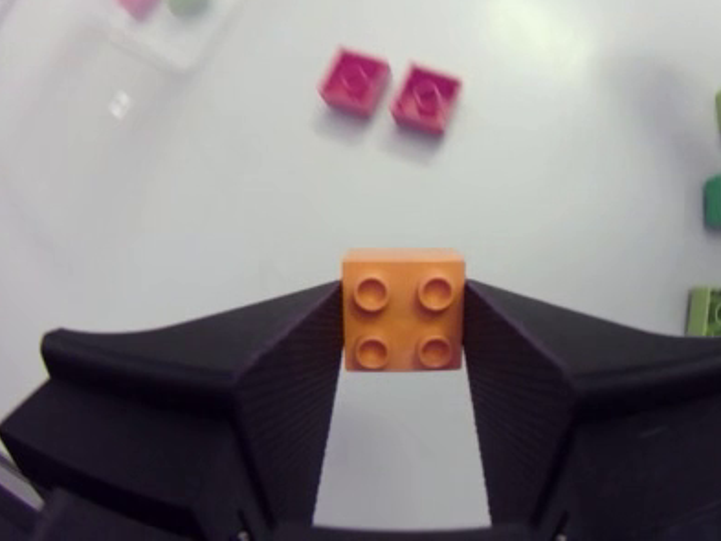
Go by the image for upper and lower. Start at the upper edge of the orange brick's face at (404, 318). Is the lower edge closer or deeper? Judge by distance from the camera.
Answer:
deeper
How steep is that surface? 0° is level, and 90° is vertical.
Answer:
10 degrees
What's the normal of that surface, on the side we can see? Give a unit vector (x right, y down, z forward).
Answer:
x=-0.08, y=0.14, z=-0.99
